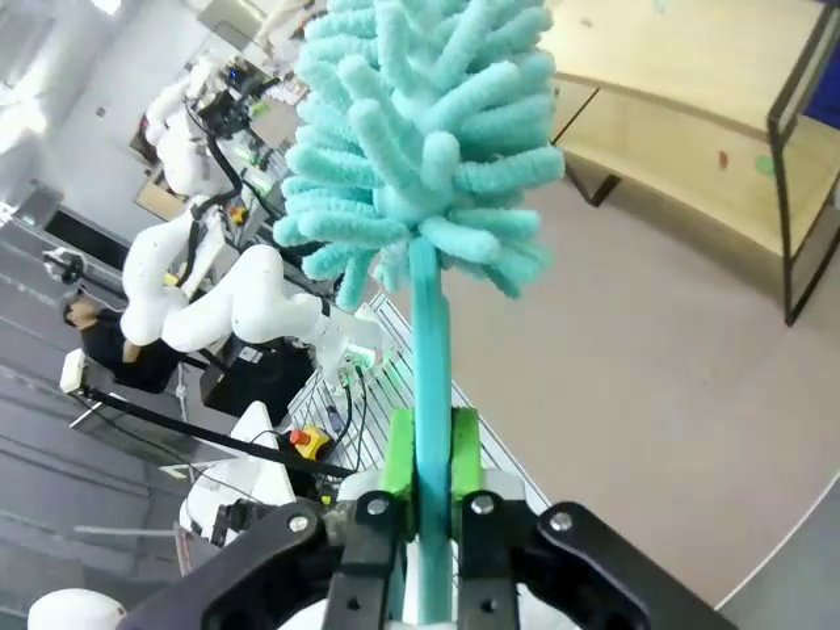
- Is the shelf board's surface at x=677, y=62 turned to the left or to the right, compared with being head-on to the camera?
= Left
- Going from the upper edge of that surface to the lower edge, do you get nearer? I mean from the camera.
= Yes
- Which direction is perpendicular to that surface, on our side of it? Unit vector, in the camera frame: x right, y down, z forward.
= (-0.65, -0.41, -0.65)
